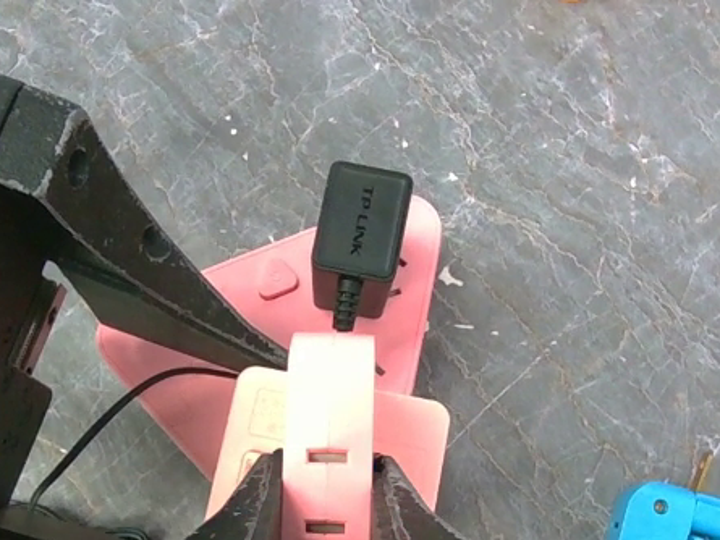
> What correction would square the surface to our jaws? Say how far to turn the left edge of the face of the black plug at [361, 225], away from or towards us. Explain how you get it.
Normal (right, down, forward): (0.02, -0.28, -0.96)
Line between the fingertips: (1.00, 0.00, 0.03)
Result: turn it towards us by 1°
